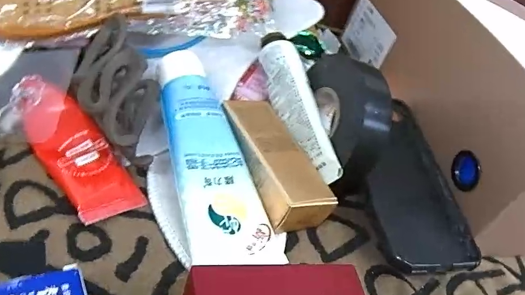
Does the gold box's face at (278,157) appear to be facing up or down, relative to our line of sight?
up
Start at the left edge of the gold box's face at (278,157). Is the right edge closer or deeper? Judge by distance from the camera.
deeper
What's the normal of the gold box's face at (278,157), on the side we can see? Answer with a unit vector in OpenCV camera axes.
x=0.37, y=-0.72, z=-0.59
